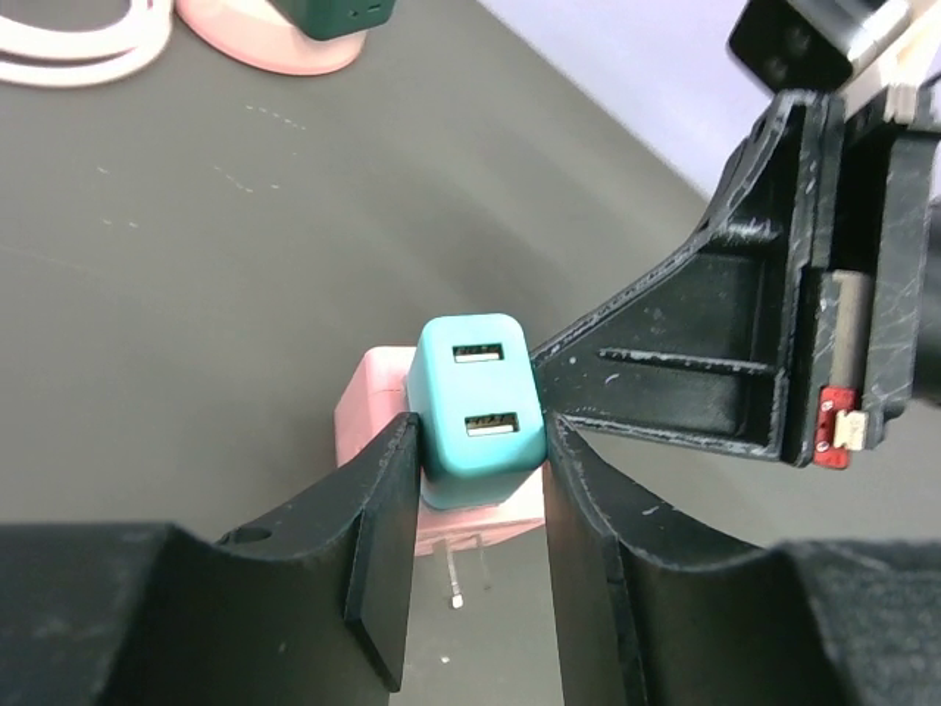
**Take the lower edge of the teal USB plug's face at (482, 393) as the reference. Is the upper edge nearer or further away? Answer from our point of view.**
further away

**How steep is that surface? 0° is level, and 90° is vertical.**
12 deg

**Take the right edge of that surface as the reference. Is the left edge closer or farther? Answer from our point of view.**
closer

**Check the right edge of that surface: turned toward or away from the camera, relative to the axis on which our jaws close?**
away

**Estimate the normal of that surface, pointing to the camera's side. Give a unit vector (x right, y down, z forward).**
x=0.19, y=-0.40, z=-0.90

